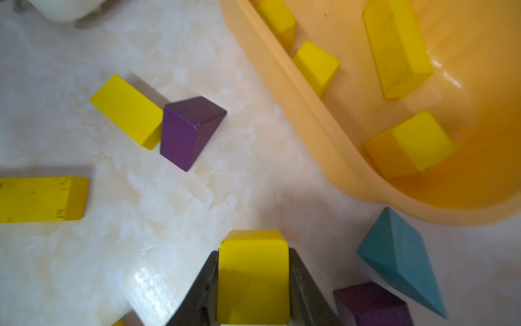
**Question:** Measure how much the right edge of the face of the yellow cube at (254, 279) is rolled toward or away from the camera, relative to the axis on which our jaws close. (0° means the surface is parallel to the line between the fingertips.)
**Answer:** toward by 1°

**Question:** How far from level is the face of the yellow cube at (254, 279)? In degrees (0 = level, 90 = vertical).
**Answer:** 2°

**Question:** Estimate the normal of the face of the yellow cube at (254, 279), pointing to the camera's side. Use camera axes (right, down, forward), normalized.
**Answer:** (0.02, -0.20, -0.98)

